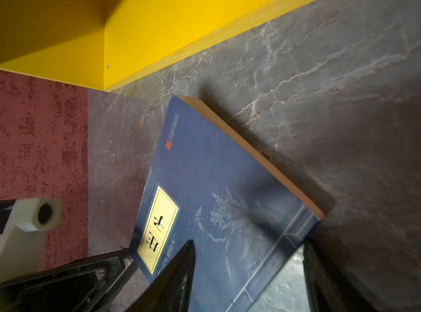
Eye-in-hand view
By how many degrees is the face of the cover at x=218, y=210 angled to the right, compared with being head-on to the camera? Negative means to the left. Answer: -44
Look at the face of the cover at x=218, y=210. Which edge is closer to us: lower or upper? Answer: the upper edge
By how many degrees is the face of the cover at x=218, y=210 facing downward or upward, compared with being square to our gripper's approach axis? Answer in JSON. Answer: {"direction": "up", "degrees": 23}
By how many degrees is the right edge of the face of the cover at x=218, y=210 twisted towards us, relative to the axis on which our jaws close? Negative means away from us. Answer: 33
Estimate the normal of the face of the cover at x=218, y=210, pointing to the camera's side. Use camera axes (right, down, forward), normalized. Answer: [-0.70, 0.07, -0.71]
